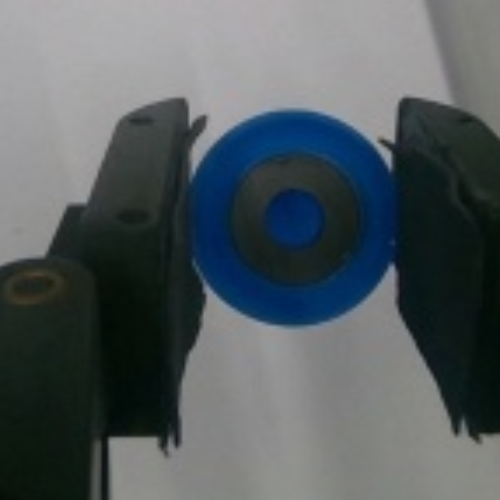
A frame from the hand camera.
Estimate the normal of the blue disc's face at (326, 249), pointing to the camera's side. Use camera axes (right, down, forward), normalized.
(0.01, 0.15, -0.99)
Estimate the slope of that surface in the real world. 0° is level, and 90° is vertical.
5°
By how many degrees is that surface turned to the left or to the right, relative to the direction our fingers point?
to the left by 2°
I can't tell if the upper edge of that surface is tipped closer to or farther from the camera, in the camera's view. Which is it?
closer to the camera
